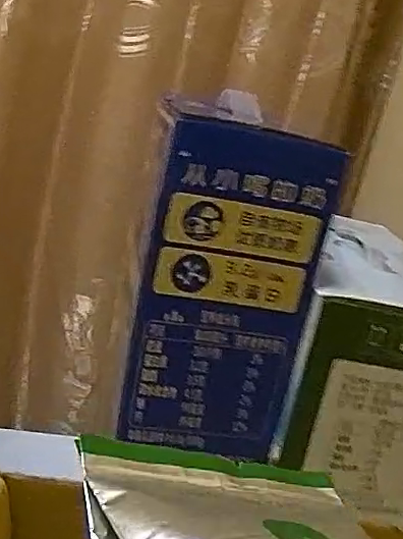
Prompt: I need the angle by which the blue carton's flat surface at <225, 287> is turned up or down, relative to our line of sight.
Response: down by 17°

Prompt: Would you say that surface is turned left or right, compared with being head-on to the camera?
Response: right

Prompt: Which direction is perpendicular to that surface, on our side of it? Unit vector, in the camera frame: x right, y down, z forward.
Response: [0.11, 0.27, -0.96]

